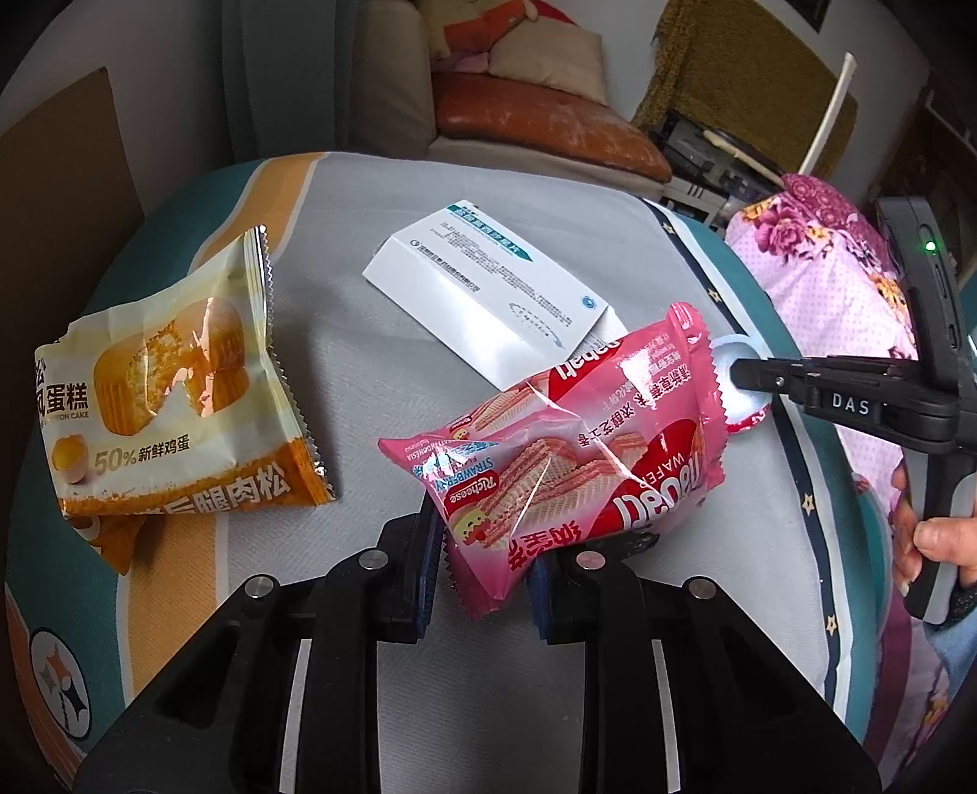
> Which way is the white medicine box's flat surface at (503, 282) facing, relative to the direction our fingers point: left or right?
right
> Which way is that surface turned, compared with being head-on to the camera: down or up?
up
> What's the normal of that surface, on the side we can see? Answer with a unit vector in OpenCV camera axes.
x=0.29, y=-0.42, z=-0.86
